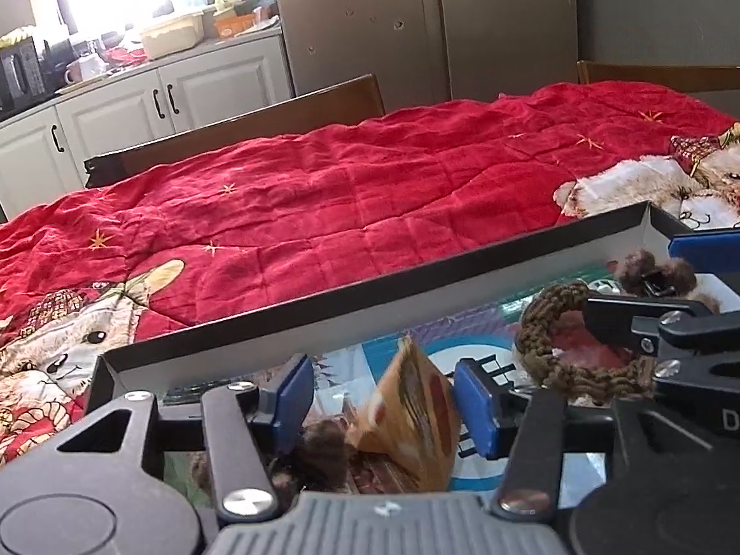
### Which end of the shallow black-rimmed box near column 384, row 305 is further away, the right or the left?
Right.

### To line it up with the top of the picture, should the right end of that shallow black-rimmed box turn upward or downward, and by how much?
Turn it 17 degrees down.

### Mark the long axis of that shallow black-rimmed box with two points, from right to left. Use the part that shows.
column 681, row 209 and column 83, row 386

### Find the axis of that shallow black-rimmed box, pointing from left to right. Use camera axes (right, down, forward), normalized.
x=0.95, y=-0.27, z=0.12

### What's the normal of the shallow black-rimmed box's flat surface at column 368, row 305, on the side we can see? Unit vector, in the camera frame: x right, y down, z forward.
x=0.19, y=0.27, z=-0.94

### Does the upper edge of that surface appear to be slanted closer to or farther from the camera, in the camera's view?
Closer.

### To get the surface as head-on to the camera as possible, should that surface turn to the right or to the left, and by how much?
Turn it 12 degrees left.

